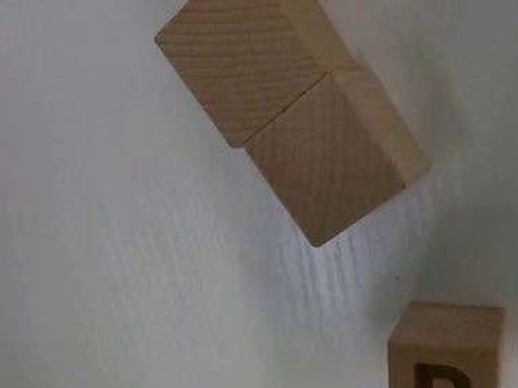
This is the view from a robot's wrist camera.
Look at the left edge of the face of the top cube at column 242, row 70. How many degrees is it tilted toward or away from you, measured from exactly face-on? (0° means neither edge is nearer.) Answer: Away by 27°.
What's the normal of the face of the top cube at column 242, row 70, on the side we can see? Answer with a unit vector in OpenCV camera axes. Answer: (-0.44, 0.17, -0.88)
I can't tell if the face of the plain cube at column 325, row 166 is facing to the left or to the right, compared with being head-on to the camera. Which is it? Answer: Left.
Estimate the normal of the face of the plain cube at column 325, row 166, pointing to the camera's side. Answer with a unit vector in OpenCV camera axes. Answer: (-0.43, 0.19, -0.88)
